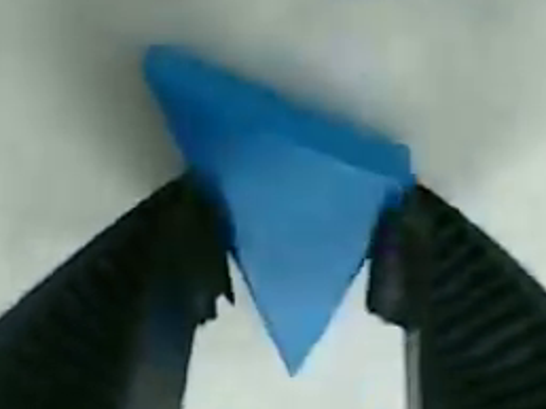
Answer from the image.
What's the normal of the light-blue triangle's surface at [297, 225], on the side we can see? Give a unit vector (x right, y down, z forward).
[-0.11, 0.57, -0.81]

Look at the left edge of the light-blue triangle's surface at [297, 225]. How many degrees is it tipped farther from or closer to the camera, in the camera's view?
6° farther from the camera

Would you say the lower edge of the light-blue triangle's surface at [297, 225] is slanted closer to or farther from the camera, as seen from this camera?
farther from the camera

